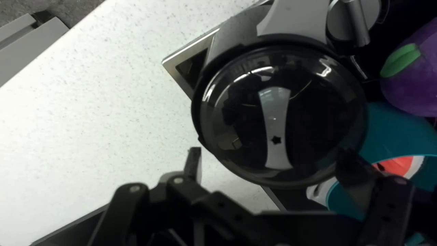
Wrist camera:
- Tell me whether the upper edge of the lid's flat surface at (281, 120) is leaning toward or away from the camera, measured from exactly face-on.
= toward the camera
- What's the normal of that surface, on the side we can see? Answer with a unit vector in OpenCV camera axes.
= (-0.13, 0.51, -0.85)
